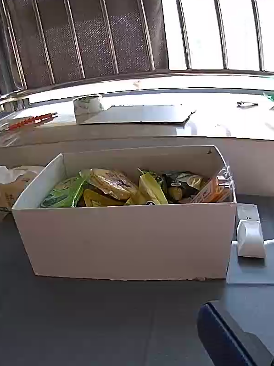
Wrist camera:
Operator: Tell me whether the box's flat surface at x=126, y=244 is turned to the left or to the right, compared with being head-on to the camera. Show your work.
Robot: Normal (right, down, forward): (-0.08, 0.44, -0.90)
Result: To the left.
